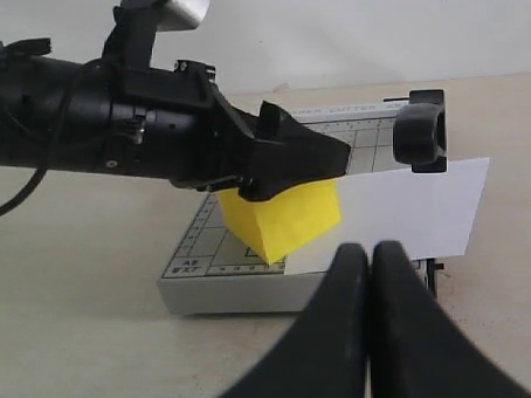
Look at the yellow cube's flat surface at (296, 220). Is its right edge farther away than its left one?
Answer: Yes.
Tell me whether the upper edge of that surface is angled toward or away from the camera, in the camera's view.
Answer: Toward the camera.
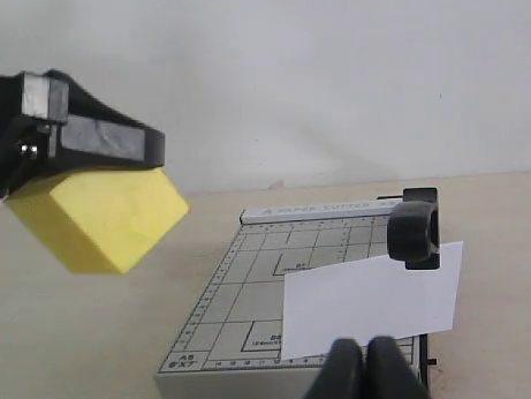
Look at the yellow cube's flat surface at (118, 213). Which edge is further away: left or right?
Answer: The right edge.
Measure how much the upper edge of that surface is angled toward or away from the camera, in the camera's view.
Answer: Away from the camera by 12°.
